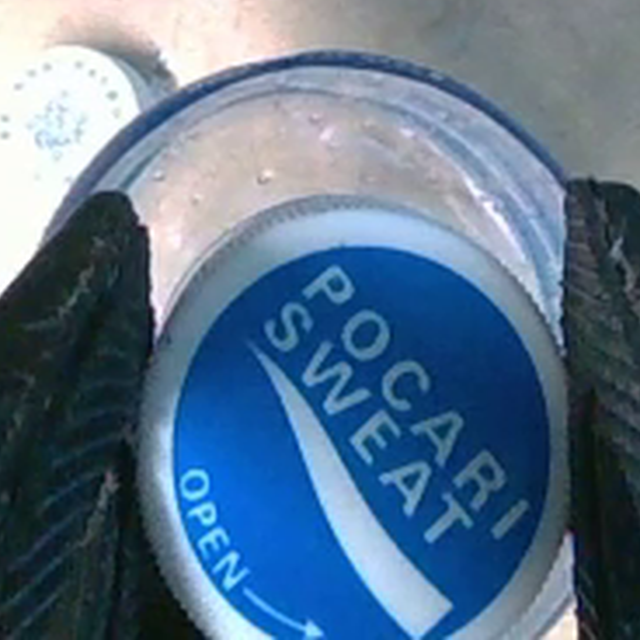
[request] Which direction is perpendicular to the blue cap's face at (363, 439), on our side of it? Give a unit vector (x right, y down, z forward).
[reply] (0.07, 0.03, -1.00)
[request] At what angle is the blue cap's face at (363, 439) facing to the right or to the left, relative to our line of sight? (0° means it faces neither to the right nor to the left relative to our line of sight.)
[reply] Right by 6 degrees
